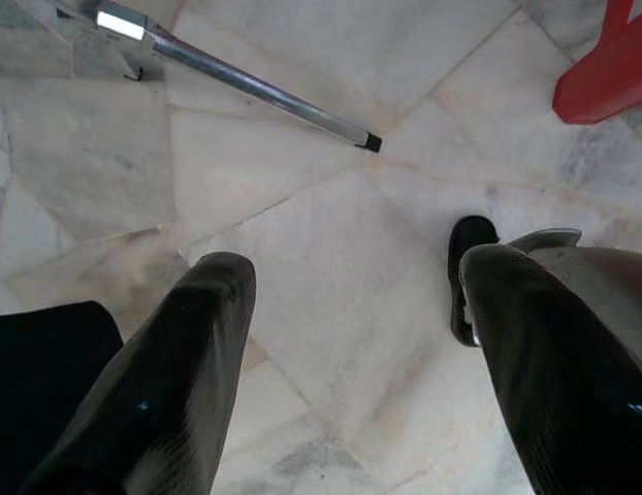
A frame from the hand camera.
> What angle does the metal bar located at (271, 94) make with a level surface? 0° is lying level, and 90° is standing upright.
54°
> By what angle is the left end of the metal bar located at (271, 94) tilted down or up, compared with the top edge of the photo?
up by 25°
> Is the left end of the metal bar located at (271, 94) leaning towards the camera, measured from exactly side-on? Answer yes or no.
yes
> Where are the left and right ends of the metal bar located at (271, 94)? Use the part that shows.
(145, 34) and (380, 146)
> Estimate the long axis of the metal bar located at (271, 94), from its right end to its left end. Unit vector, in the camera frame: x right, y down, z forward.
[-0.71, -0.12, -0.70]
